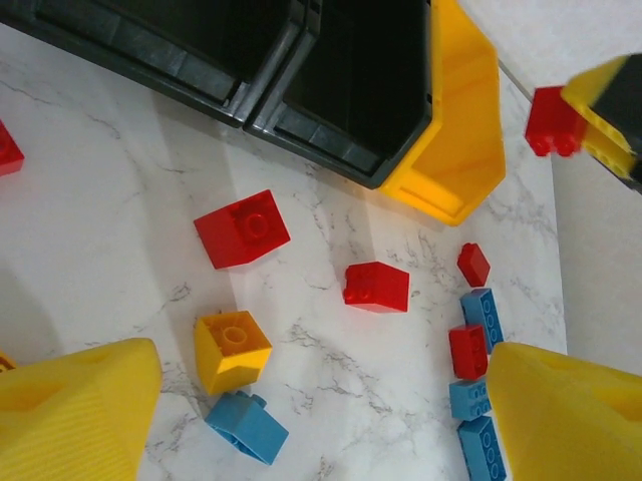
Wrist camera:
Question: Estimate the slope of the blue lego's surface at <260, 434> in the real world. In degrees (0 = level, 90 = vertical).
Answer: 2°

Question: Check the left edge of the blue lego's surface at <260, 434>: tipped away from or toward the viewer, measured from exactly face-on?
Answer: toward the viewer

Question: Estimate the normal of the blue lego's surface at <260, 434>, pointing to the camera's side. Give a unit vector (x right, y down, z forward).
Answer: [0.65, -0.15, -0.75]

